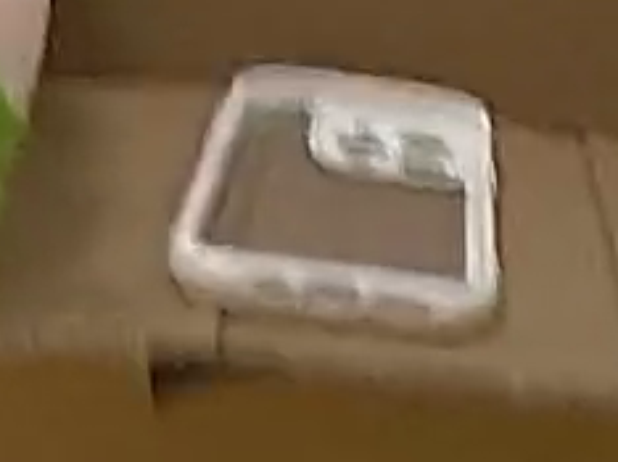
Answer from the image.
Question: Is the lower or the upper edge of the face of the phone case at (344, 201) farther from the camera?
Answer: Upper.

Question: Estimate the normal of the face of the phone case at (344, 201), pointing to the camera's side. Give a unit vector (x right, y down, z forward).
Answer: (0.14, -0.91, -0.38)

